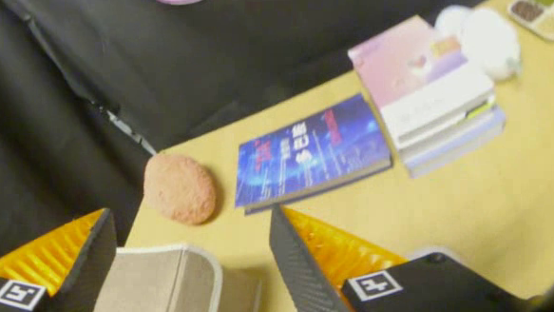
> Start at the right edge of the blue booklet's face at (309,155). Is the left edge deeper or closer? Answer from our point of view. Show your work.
Normal (right, down, forward): x=-0.46, y=-0.58, z=-0.67
Result: Deeper.
